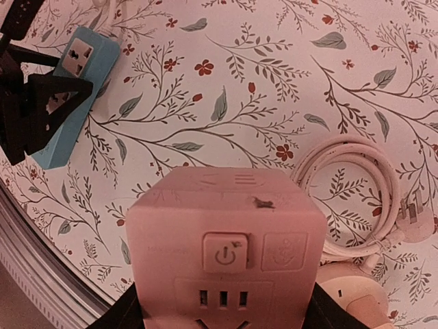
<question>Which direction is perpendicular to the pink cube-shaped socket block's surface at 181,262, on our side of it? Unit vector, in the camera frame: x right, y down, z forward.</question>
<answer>(-0.04, 0.16, -0.99)</answer>
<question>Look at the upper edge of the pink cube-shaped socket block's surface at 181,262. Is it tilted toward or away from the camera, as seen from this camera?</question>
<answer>Toward.</answer>
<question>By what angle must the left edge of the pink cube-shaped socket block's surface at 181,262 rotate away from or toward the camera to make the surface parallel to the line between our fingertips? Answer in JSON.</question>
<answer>{"turn": "toward", "degrees": 2}</answer>
